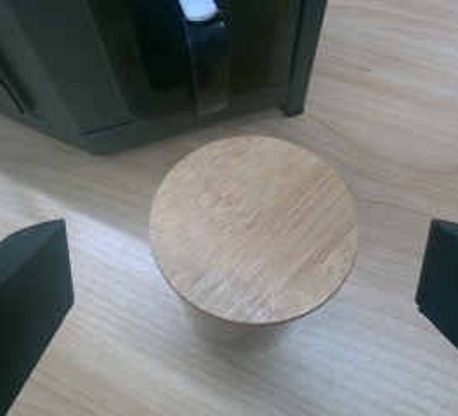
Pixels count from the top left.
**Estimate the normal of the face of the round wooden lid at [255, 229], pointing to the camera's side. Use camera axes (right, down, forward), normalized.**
x=0.01, y=-0.46, z=-0.89

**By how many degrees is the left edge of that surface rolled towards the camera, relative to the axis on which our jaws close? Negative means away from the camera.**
-2

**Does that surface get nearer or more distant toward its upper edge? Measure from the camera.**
More distant

